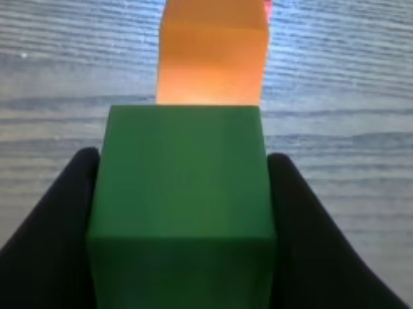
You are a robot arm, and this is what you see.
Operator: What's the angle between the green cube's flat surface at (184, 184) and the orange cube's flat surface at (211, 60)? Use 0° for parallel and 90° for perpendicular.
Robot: 67°
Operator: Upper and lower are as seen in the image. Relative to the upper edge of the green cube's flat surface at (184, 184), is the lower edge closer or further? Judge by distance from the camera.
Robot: closer
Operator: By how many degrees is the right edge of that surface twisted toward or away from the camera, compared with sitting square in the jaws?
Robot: toward the camera by 1°
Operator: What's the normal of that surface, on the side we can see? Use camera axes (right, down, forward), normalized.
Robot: (0.01, -0.62, -0.78)
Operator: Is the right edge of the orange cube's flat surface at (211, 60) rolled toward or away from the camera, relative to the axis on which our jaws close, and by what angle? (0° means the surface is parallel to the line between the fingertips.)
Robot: away from the camera by 1°
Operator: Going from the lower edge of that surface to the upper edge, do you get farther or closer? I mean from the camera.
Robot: closer
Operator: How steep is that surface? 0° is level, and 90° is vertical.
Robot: 10°
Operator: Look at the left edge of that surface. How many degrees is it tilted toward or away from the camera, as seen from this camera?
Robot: toward the camera by 3°
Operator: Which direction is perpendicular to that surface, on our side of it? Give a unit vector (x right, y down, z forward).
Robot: (0.03, 0.47, -0.88)
